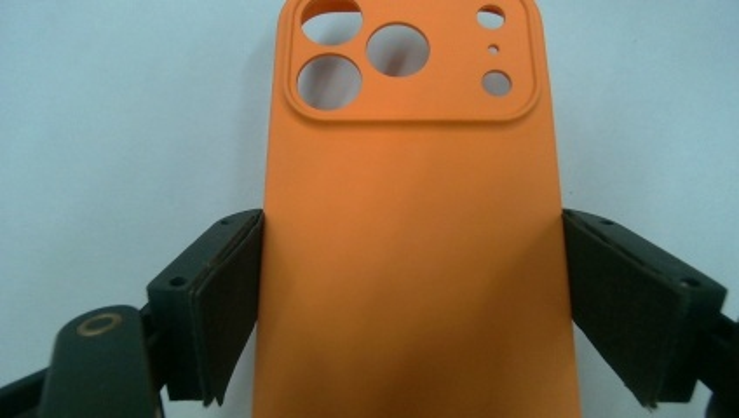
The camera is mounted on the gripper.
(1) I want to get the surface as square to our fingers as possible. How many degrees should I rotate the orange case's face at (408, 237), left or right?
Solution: Turn it 1° right
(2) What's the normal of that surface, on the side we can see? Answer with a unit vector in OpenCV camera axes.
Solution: [-0.01, -0.21, -0.98]
